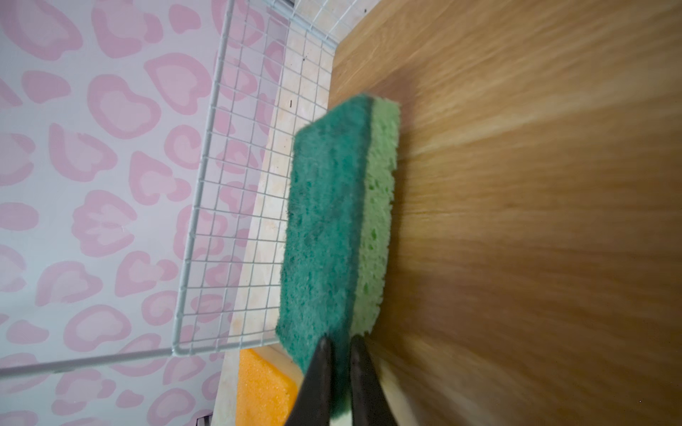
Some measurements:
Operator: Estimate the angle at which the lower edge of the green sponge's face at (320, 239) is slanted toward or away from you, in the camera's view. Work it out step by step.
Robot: Normal (right, down, forward): x=-0.81, y=-0.08, z=-0.58
Result: toward by 3 degrees
